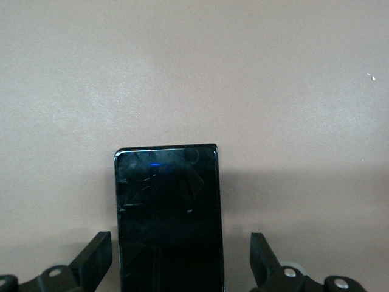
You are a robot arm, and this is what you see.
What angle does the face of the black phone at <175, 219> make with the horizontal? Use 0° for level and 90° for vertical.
4 degrees
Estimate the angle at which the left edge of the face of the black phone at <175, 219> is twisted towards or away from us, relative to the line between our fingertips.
5 degrees towards
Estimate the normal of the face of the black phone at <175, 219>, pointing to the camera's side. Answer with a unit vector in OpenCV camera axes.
[0.08, -0.03, -1.00]
